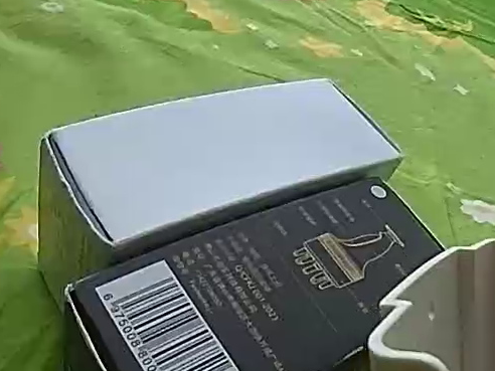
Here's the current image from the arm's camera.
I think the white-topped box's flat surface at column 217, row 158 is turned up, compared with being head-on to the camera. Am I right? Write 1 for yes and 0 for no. 1
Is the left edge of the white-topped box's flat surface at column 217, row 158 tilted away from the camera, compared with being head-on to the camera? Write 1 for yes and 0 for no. 0
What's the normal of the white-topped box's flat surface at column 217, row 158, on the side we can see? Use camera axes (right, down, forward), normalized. x=0.27, y=-0.70, z=-0.66
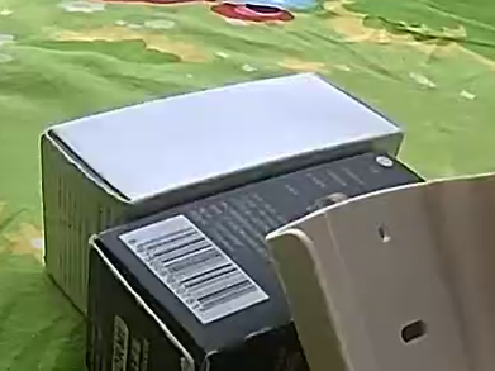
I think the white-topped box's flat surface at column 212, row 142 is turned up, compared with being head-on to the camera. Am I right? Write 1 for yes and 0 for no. 1
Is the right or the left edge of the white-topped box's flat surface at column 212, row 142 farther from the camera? right
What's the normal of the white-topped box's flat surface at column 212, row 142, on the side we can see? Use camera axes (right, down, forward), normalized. x=0.17, y=-0.82, z=-0.55
